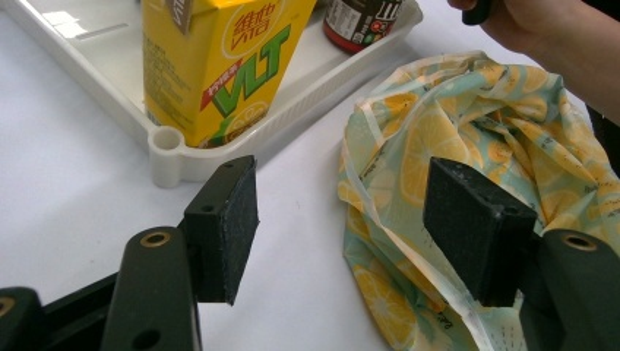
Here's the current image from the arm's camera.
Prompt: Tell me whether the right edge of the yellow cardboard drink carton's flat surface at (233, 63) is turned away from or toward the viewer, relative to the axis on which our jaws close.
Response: away

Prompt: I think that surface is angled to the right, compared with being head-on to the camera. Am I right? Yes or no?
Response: yes

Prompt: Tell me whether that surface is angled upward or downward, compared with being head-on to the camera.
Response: down

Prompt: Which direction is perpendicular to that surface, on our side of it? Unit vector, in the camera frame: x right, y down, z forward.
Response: x=0.72, y=0.69, z=-0.10

